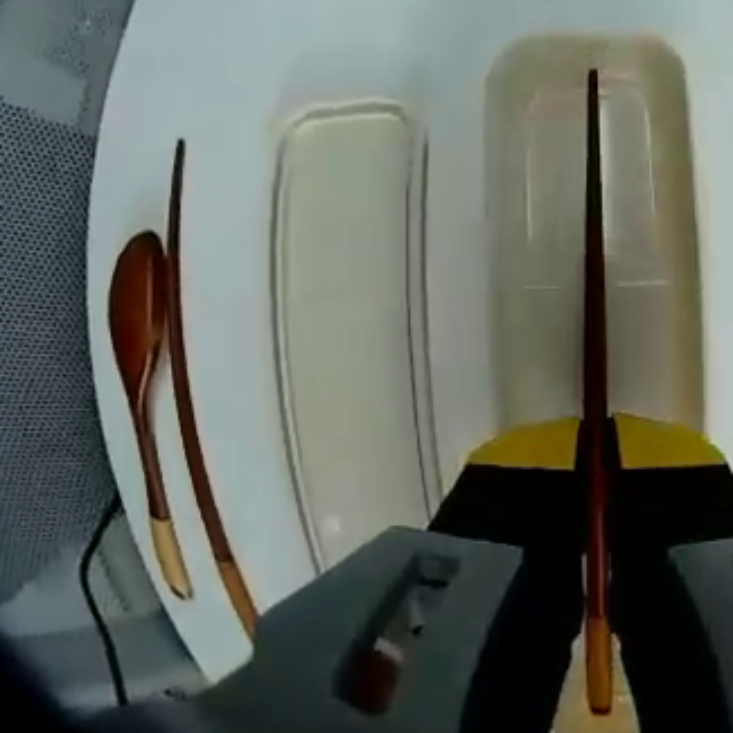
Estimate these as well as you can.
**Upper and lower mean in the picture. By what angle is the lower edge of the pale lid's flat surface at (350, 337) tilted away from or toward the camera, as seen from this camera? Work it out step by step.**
Normal (right, down, forward): x=-0.44, y=0.17, z=-0.88
Result: away by 7 degrees

